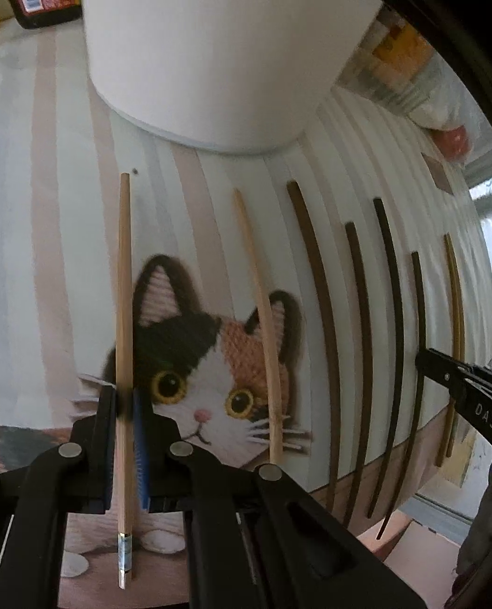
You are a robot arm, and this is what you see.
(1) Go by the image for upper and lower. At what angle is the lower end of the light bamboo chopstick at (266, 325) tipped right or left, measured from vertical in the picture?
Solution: Right by 9°.
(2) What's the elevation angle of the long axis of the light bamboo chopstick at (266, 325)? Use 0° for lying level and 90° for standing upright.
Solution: 2°.
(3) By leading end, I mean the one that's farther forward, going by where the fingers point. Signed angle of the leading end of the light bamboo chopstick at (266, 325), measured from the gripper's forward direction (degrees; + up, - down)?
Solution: 69
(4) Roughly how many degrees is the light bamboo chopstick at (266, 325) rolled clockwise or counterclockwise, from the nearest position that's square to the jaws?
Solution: Counterclockwise by 9°.
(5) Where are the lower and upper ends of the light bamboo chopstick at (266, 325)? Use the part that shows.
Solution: (276, 464) and (234, 189)
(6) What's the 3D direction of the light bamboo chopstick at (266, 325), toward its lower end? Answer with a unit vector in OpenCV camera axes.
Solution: (0.18, 0.98, -0.08)
